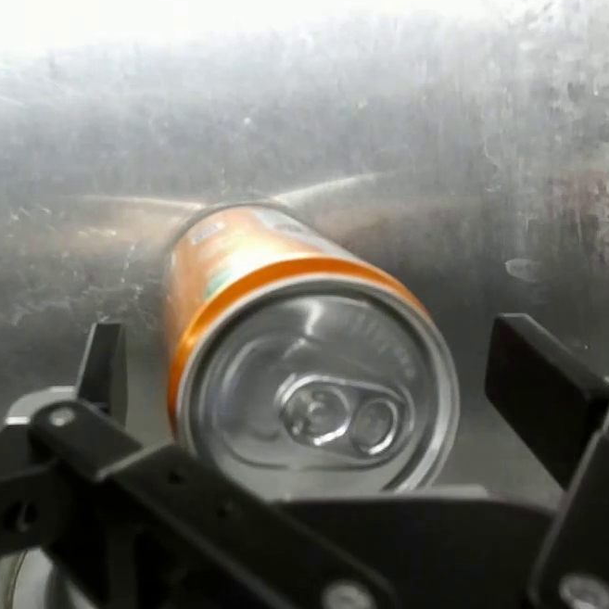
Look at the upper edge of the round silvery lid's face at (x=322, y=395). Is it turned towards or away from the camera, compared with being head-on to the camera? Towards.
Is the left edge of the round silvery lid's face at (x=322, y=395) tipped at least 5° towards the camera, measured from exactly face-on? Yes.
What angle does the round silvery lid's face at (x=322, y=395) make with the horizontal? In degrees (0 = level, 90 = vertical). 1°.
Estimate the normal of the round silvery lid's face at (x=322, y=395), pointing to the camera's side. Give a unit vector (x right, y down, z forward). x=0.25, y=0.20, z=-0.95
